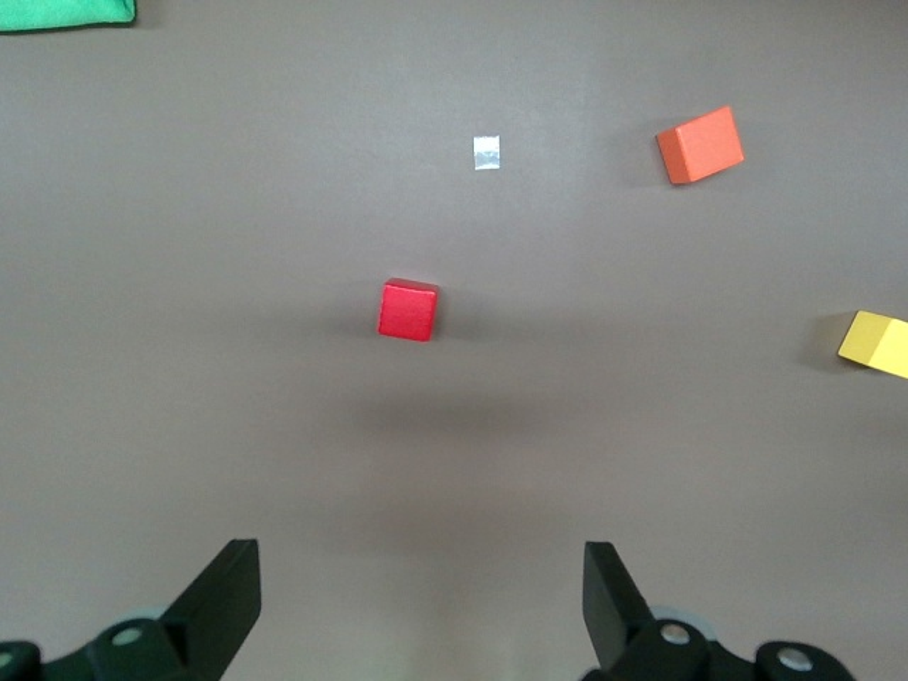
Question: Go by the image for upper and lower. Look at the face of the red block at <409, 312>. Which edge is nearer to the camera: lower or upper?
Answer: The upper edge.

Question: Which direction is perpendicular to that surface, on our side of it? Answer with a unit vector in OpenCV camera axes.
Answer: x=-0.01, y=0.24, z=-0.97

